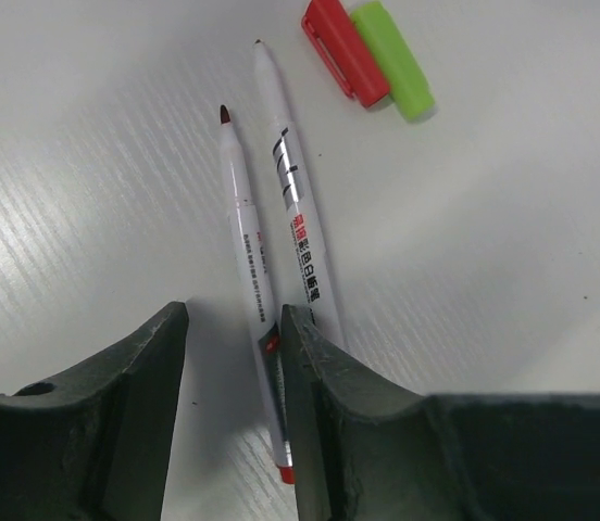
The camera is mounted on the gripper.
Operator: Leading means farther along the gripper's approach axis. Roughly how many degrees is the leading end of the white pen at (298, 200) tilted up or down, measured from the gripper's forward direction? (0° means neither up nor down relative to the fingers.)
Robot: 42° up
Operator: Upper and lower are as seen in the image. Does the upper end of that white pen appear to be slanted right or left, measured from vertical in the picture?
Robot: left
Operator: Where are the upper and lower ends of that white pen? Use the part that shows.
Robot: (260, 39) and (333, 350)
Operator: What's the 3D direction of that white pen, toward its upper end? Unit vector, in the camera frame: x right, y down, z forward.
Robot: (-0.22, -0.97, -0.04)
